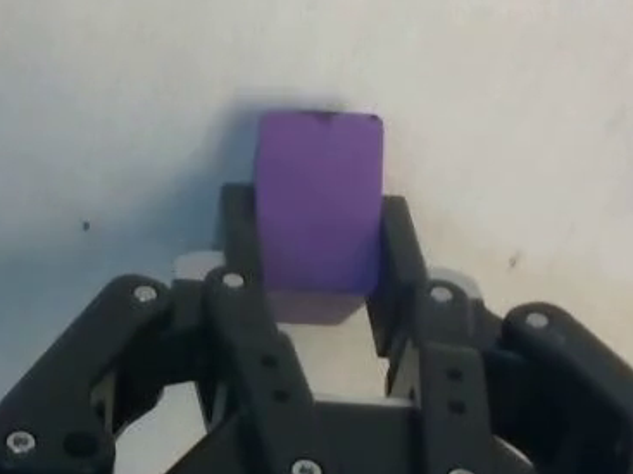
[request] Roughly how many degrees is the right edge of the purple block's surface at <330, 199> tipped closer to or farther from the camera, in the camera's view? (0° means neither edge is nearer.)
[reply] 7 deg farther
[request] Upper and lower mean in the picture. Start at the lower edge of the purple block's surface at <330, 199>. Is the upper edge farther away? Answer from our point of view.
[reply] Yes
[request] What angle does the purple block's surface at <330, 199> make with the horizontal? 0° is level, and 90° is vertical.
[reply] 49 deg
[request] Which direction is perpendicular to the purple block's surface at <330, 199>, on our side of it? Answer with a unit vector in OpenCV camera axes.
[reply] (0.11, -0.32, -0.94)
